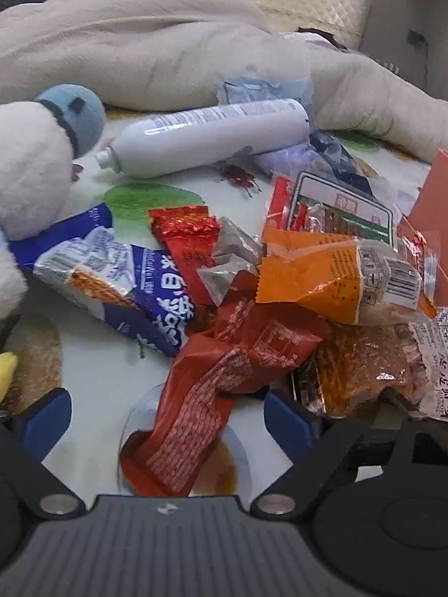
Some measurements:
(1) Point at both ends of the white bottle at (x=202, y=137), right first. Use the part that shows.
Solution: (x=308, y=120) and (x=97, y=163)
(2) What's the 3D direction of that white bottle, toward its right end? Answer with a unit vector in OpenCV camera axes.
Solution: [0.89, -0.33, 0.31]
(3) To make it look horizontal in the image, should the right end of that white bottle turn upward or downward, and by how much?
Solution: turn it 12° downward
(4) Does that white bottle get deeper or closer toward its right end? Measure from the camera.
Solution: deeper
